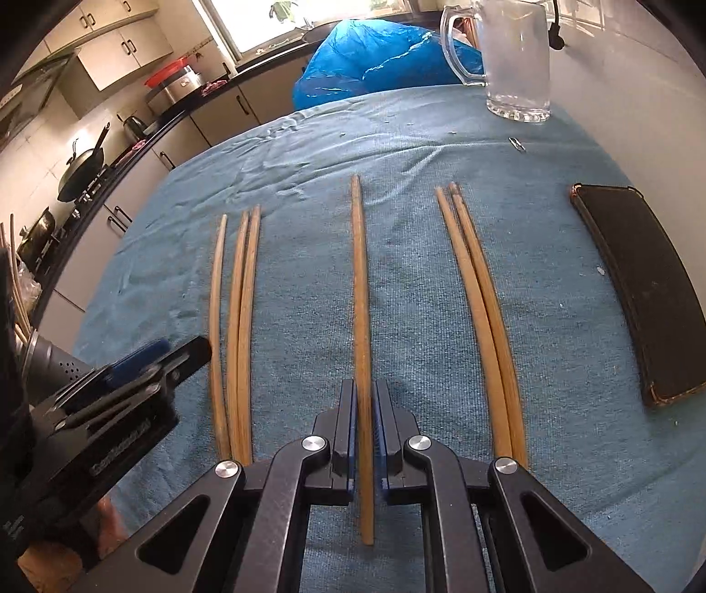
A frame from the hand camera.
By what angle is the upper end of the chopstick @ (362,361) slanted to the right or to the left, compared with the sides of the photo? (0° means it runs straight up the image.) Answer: 2° left.
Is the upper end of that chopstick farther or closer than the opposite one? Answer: Farther.
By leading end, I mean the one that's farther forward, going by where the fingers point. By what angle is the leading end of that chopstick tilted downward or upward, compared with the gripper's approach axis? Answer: 46° up.
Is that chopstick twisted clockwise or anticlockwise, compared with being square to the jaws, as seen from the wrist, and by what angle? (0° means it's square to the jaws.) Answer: 2° anticlockwise.
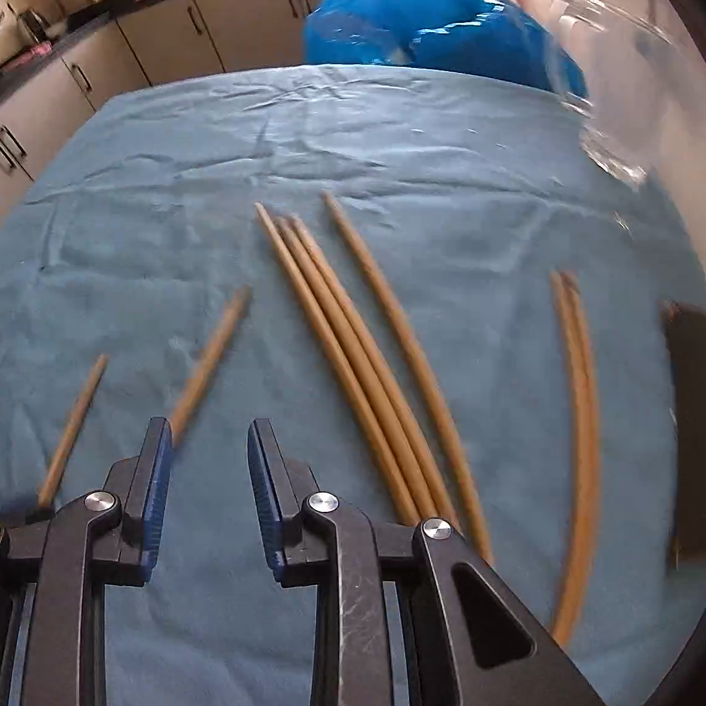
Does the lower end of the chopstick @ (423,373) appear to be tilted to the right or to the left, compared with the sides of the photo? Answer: Right.
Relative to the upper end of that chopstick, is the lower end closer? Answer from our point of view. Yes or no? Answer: Yes.
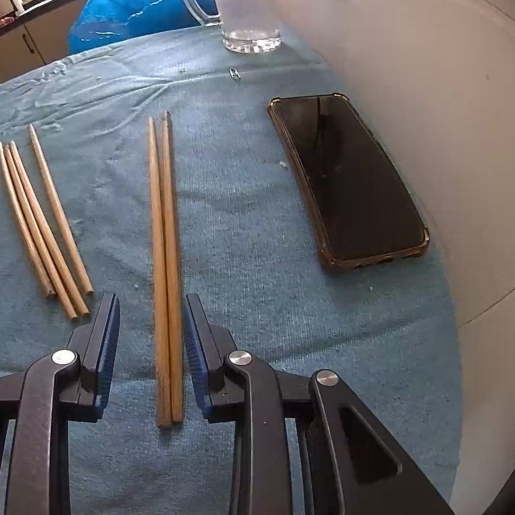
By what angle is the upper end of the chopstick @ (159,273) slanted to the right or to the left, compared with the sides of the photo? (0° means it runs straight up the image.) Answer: 2° left.
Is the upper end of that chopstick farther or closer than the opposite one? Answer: Farther.
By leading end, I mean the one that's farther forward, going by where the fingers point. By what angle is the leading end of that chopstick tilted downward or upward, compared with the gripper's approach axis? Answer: 39° up.
